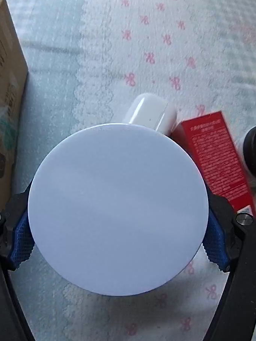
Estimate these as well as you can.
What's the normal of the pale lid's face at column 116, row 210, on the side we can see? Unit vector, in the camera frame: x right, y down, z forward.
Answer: x=-0.01, y=-0.12, z=-0.99
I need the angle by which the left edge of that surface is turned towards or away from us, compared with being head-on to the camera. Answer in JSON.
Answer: {"direction": "away", "degrees": 3}
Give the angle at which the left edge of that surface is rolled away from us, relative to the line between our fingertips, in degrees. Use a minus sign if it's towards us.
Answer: 3
